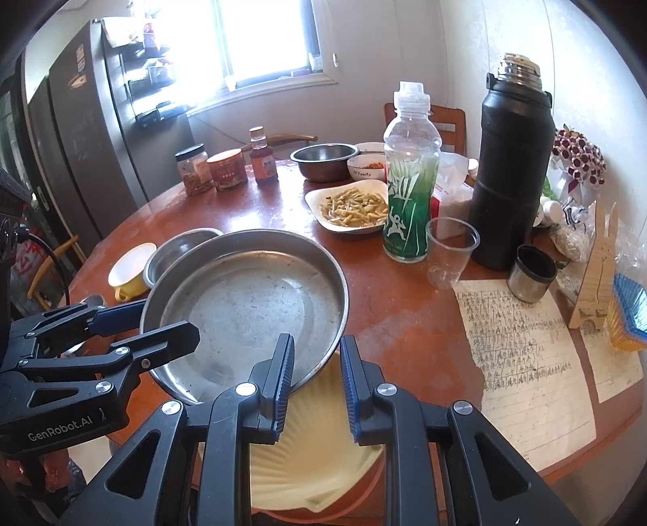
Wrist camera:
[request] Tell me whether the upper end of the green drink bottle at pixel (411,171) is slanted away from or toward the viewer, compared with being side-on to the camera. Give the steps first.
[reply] Ends: upper (411,82); lower (403,262)
Axis, lower to upper (right, down, forward): [-0.08, -0.81, -0.59]
Result: toward
